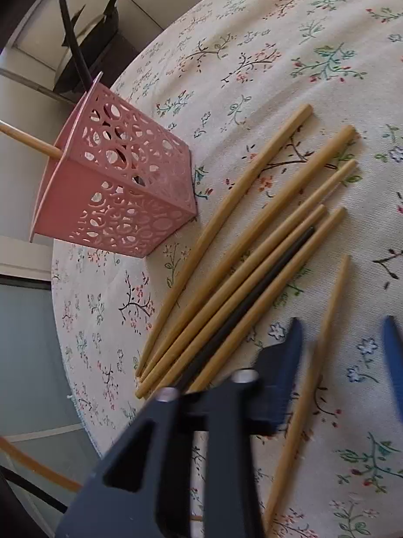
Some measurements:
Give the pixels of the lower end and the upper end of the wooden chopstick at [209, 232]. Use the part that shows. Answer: [136, 376] and [309, 105]
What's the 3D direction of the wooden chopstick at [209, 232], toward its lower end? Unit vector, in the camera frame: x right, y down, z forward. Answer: [-0.50, 0.77, 0.39]
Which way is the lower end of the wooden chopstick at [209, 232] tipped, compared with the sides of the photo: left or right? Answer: Left.
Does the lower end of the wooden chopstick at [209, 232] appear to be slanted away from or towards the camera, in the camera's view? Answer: Away from the camera.
